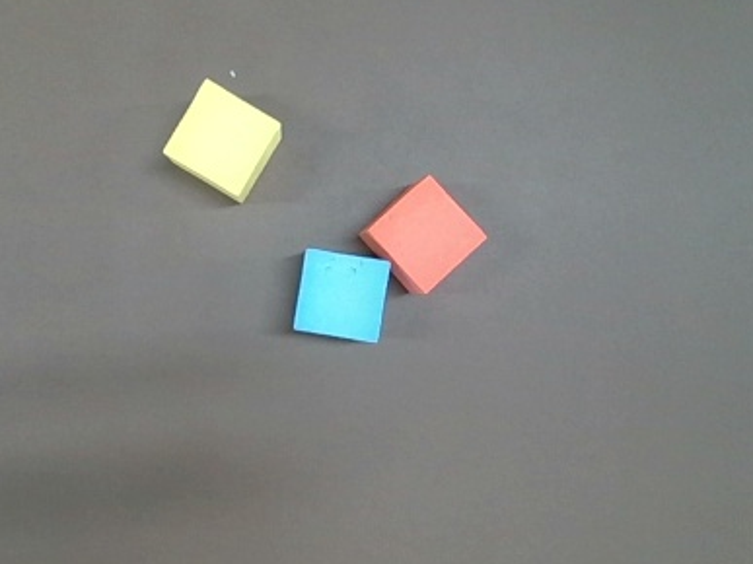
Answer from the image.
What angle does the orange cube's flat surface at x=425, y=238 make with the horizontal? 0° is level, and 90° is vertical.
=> 1°
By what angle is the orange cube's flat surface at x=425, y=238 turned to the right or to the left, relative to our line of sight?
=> To the right by 10°
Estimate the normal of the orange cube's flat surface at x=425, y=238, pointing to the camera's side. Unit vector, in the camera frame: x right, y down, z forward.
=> (0.10, 0.02, -0.99)
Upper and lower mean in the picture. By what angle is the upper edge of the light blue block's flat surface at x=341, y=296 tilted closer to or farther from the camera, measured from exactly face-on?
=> Closer to the camera by 2°
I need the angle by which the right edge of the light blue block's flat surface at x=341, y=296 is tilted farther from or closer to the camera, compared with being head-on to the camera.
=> Farther from the camera by 2°
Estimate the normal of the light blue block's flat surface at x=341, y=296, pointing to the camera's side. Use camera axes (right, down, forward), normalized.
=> (0.08, 0.01, -1.00)
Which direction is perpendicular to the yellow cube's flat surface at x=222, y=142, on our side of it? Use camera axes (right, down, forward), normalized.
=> (0.11, 0.02, -0.99)
